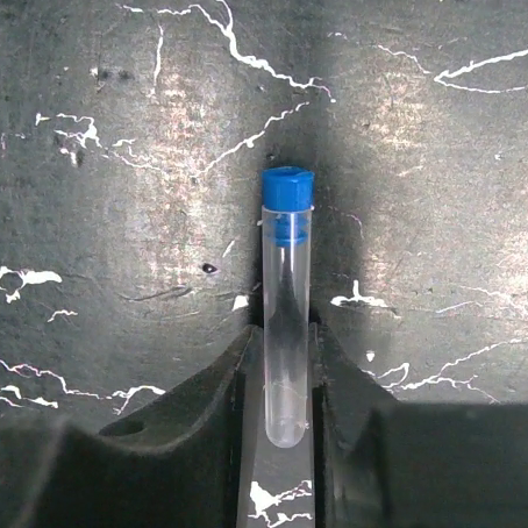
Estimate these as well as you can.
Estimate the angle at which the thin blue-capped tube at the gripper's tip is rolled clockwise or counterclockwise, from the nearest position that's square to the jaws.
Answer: 2° clockwise
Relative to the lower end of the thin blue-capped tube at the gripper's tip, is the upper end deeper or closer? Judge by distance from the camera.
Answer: closer
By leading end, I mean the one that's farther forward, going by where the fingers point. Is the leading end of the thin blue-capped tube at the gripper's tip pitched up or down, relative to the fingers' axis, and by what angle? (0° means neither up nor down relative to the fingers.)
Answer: 65° up
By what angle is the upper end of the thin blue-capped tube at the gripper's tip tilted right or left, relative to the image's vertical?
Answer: 1° right
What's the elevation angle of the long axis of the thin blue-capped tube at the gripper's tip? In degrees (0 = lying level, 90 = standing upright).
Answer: 4°
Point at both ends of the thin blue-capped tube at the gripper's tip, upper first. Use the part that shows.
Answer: <289, 166> and <286, 447>
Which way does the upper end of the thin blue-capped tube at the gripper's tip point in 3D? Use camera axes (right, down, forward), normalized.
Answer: (-0.01, -0.92, -0.40)
